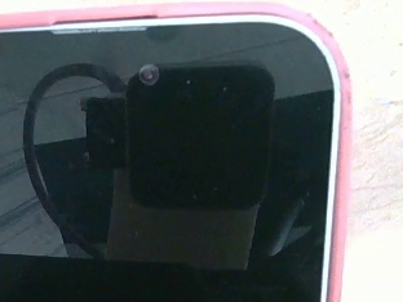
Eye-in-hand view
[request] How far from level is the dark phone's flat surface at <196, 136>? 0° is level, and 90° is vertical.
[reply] 24 deg
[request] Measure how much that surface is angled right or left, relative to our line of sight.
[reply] 2 deg right
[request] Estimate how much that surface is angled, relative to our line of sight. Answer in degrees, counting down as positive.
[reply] 0
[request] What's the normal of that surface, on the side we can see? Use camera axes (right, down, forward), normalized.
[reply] [0.04, 0.03, -1.00]
